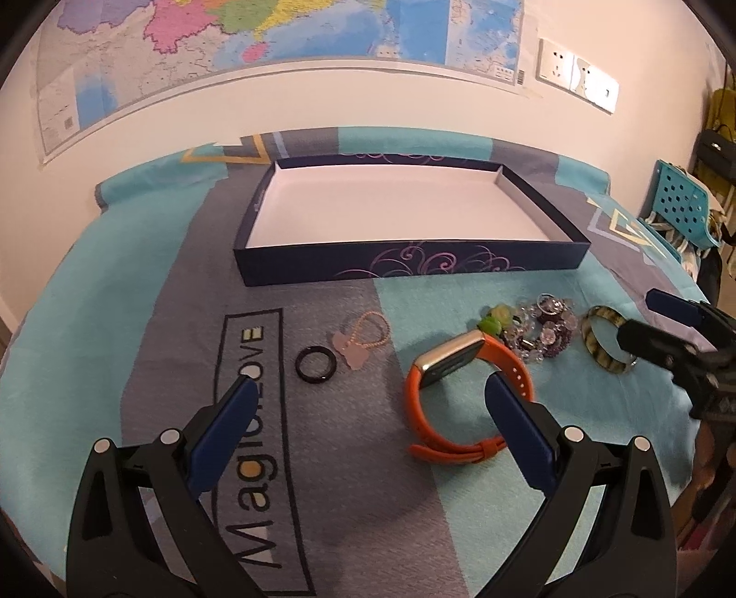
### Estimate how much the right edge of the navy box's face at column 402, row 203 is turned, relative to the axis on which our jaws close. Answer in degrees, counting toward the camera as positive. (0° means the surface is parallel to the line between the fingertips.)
-2

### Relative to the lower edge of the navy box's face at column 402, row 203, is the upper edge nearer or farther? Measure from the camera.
Farther.

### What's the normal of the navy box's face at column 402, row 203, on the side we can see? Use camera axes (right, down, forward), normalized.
x=0.04, y=-0.67, z=-0.74

